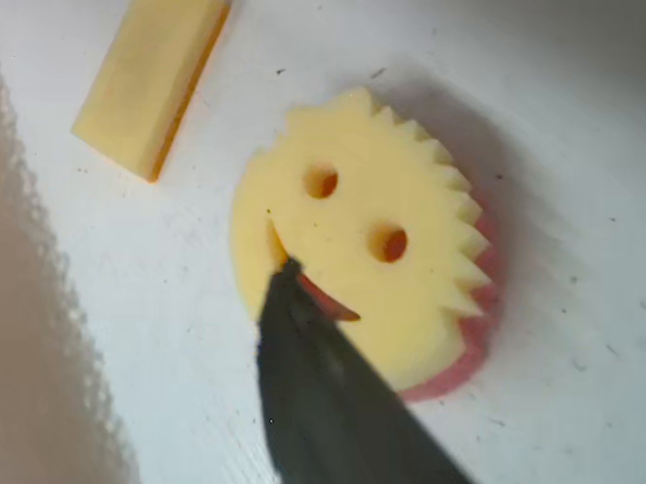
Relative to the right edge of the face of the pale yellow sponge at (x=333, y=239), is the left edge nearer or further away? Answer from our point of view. further away
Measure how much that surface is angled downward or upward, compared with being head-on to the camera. 15 degrees upward
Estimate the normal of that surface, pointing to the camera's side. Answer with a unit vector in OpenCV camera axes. x=-0.48, y=-0.22, z=-0.85
